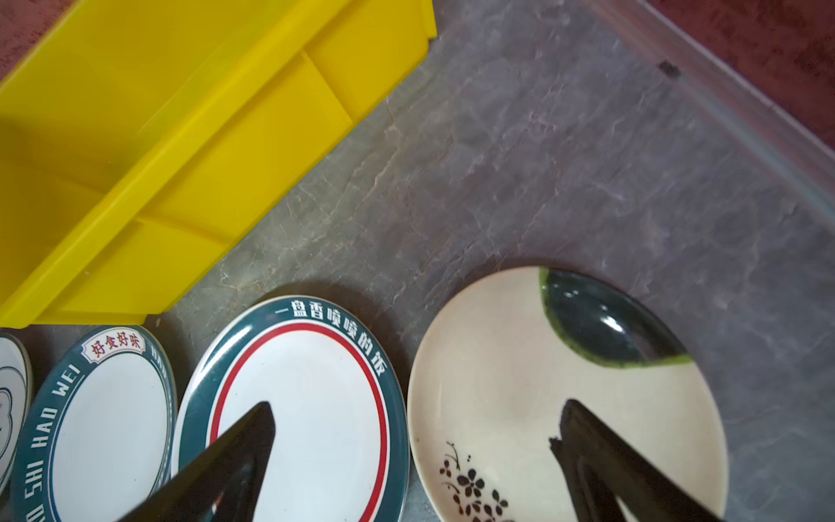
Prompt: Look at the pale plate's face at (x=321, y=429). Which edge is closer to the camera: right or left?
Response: The right edge.

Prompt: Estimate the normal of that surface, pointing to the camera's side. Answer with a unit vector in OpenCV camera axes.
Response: [-0.31, -0.21, -0.93]

